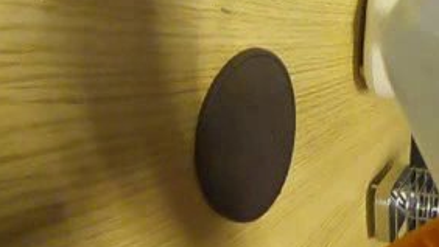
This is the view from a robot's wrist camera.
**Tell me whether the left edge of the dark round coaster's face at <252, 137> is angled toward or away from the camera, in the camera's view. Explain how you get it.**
Normal (right, down, forward): x=0.78, y=0.18, z=-0.60
Result: toward the camera

